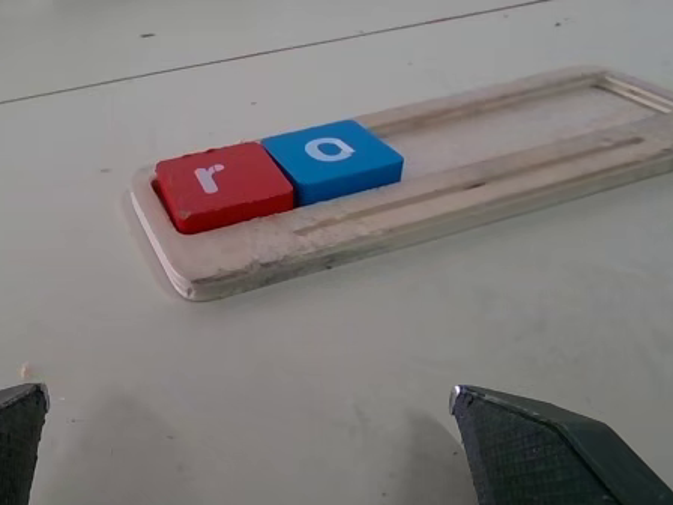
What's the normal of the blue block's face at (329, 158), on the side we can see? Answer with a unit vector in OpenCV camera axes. [0.11, -0.79, -0.60]
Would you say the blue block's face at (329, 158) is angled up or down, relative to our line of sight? Up
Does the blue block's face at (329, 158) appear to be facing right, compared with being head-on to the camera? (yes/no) Yes
